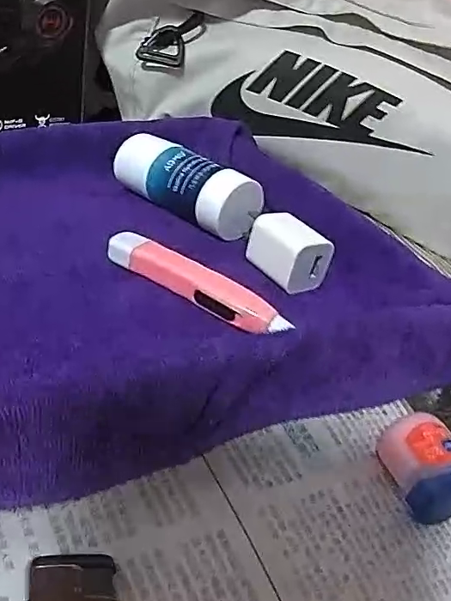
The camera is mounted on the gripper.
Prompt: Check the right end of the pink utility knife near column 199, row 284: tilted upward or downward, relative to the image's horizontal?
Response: Downward

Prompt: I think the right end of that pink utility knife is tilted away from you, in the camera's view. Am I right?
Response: No

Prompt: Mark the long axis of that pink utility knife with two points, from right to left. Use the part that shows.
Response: column 287, row 335 and column 109, row 240

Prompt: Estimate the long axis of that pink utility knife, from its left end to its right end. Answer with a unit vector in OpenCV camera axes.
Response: (0.84, 0.46, -0.29)

